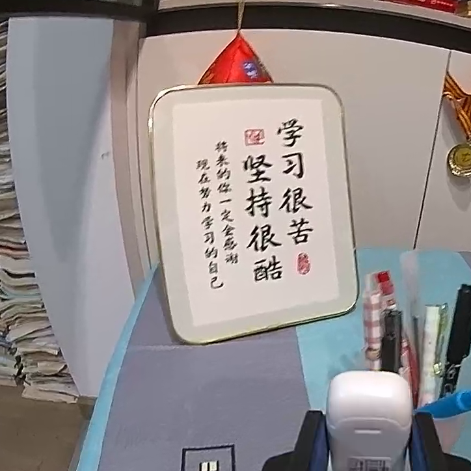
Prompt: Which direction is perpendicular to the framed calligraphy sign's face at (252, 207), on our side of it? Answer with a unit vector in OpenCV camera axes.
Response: x=0.17, y=-0.04, z=-0.99

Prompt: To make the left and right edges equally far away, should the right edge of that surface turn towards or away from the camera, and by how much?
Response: turn it 12° towards the camera

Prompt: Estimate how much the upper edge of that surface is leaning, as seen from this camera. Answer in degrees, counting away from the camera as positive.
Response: 6

